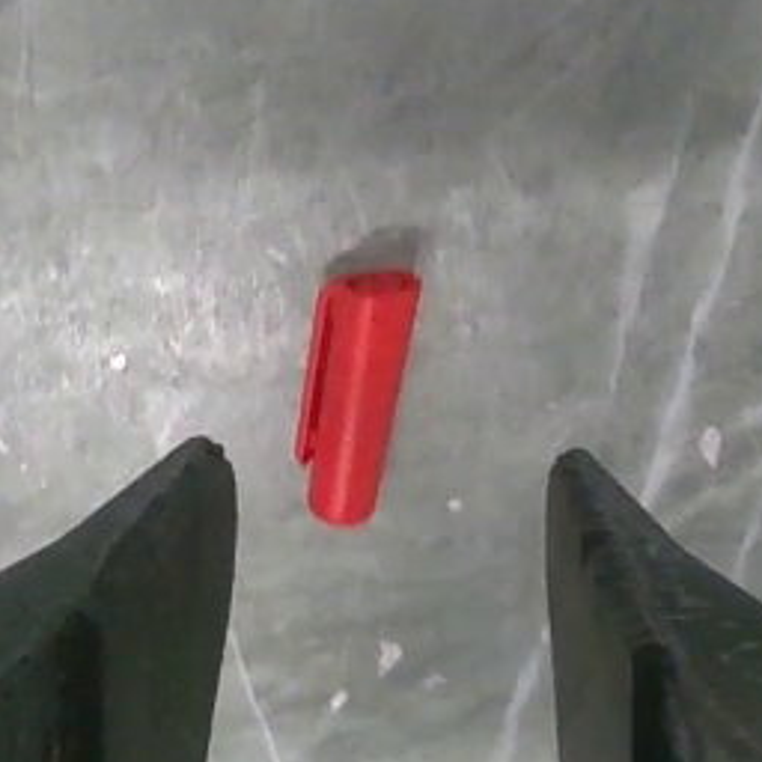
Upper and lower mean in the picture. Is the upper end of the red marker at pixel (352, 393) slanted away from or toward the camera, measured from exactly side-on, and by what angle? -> 28 deg toward
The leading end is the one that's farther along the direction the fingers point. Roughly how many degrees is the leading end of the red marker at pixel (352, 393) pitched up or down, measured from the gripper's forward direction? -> 63 deg up
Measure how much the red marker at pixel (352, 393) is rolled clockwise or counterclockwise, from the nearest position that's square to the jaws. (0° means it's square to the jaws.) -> 11 deg clockwise
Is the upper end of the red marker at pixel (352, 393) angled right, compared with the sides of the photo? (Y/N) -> Y
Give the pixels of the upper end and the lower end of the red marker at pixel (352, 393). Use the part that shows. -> (374, 264) and (329, 523)
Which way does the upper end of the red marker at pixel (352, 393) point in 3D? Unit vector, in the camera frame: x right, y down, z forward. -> x=0.16, y=-0.88, z=-0.45
